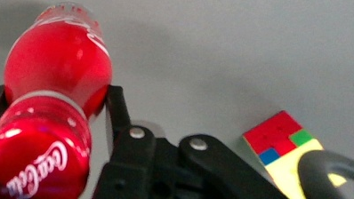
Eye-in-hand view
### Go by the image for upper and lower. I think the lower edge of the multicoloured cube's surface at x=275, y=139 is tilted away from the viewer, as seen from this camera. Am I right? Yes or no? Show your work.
Normal (right, down, forward): (-0.50, -0.70, -0.51)
Result: no

